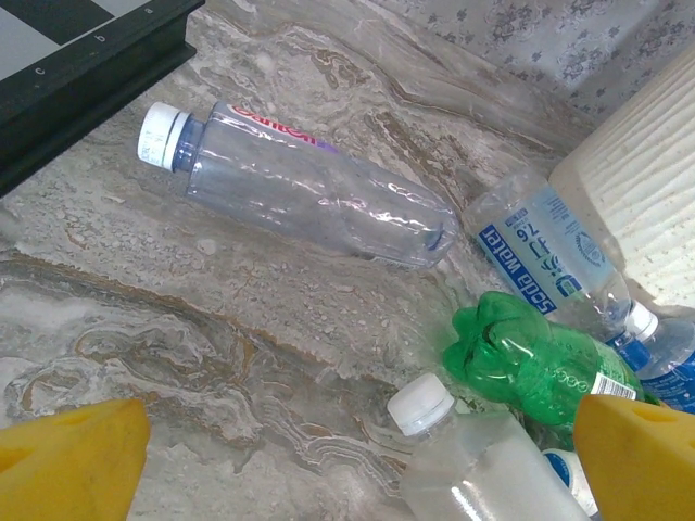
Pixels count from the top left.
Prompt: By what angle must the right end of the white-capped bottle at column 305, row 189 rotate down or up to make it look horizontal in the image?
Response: turn it 20° up

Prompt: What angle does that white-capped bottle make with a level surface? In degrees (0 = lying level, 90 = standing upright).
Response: 1°

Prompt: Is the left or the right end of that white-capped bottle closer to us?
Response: left

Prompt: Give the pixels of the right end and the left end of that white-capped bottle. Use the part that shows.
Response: column 452, row 245 and column 141, row 128

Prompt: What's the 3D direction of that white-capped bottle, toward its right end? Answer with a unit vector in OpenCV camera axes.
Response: (0.91, 0.30, 0.28)

